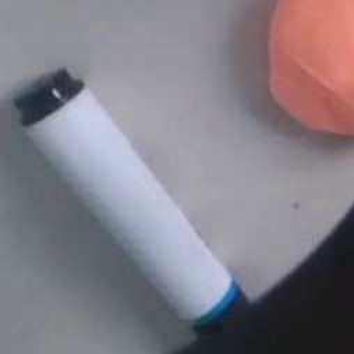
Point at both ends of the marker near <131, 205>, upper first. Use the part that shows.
<33, 83> and <228, 325>
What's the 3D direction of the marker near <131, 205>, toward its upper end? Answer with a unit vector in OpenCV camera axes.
x=-0.57, y=-0.75, z=-0.32
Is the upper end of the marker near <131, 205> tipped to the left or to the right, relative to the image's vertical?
left
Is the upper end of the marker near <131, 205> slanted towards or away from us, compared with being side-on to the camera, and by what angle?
towards by 19 deg
